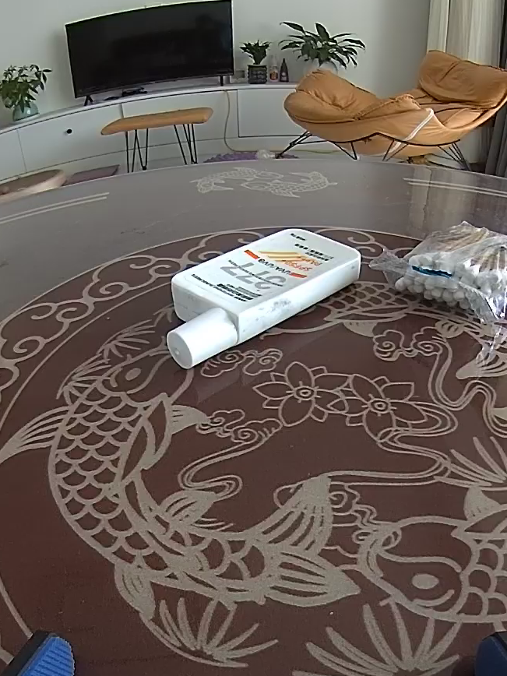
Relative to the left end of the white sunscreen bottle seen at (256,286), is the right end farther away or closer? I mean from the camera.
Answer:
farther away
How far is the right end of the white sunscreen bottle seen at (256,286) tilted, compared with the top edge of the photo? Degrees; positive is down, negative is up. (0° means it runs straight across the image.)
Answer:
-26
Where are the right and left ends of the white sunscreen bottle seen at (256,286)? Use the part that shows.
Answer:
(354,243) and (161,336)
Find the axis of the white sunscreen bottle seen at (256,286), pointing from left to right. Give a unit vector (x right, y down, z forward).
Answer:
x=0.72, y=-0.42, z=0.56
